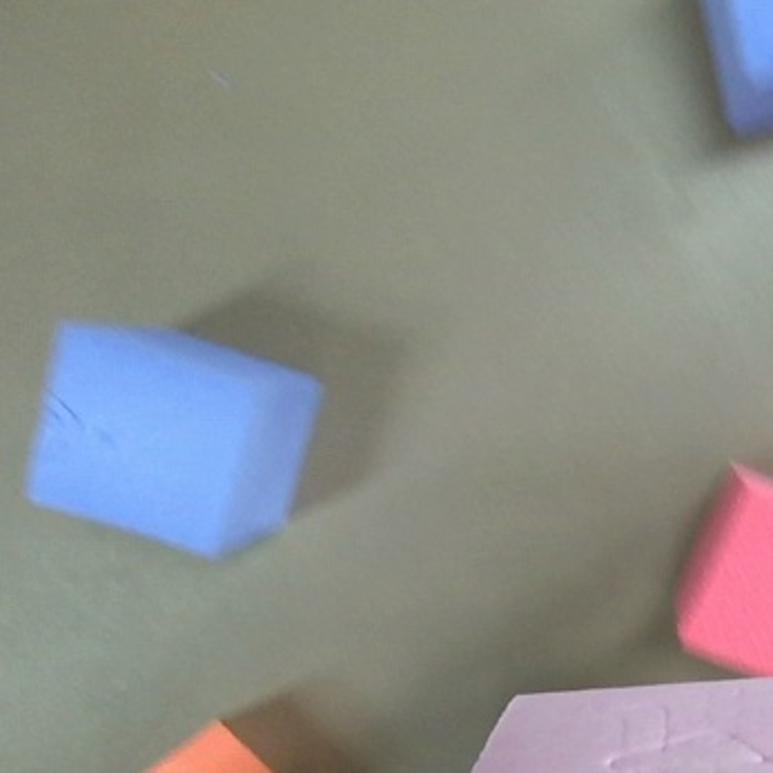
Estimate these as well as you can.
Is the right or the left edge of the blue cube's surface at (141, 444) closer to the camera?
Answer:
the right edge
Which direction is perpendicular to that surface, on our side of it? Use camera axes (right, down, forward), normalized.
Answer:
(-0.30, 0.02, -0.95)
